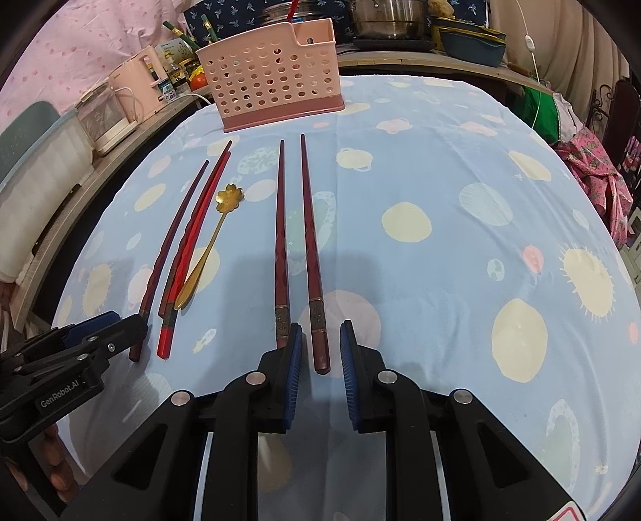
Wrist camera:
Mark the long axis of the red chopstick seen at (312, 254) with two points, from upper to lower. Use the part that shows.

(302, 134) and (323, 374)

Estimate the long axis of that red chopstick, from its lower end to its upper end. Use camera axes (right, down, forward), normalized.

x=-0.09, y=-0.80, z=0.59

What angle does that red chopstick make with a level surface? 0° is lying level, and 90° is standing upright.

0 degrees.

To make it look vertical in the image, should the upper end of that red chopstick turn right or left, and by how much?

Turn it right by 5 degrees.

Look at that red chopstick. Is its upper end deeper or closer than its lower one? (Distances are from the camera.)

Deeper.

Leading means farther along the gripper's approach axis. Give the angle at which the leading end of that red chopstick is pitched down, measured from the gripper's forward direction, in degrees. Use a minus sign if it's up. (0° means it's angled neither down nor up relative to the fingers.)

-41

